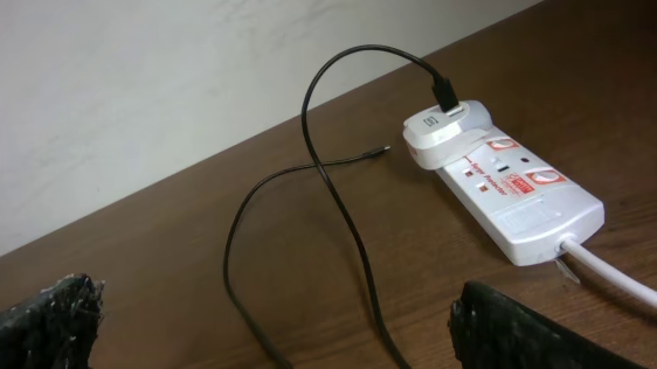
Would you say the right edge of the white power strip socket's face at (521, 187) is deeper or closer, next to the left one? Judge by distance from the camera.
closer
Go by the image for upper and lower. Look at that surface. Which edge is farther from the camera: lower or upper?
upper
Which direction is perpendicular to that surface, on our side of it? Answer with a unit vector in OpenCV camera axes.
x=-0.38, y=-0.73, z=-0.58
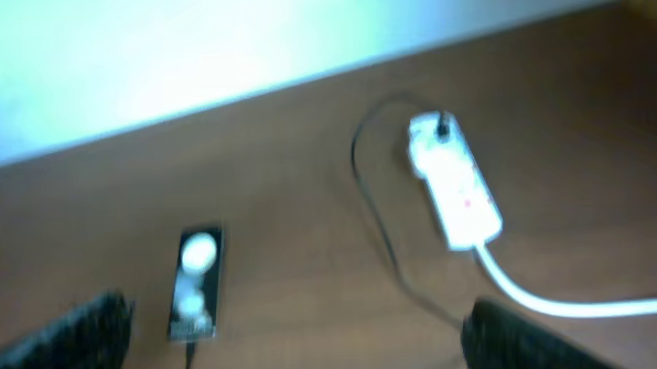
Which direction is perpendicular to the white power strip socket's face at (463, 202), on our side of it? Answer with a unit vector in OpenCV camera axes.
x=-0.23, y=-0.54, z=-0.81
